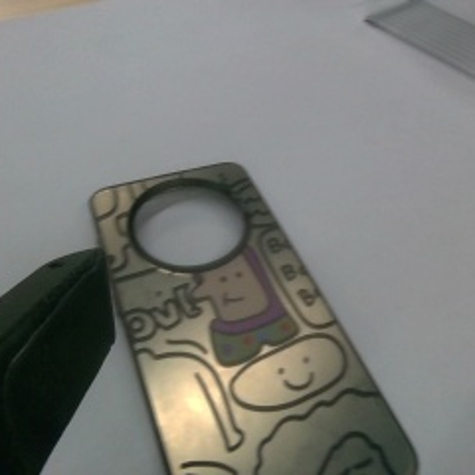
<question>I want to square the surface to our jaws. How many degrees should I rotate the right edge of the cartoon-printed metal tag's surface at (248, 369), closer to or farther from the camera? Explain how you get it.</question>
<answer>Normal (right, down, forward): x=0.06, y=-0.62, z=-0.79
Line between the fingertips: x=1.00, y=0.00, z=-0.07
Result: Turn it 7 degrees closer to the camera.</answer>
